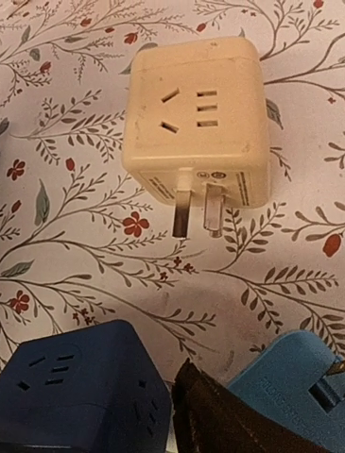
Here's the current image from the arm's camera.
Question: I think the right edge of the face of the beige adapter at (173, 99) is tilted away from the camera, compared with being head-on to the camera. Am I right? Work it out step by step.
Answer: Normal (right, down, forward): x=-0.26, y=-0.22, z=-0.94
Result: nope

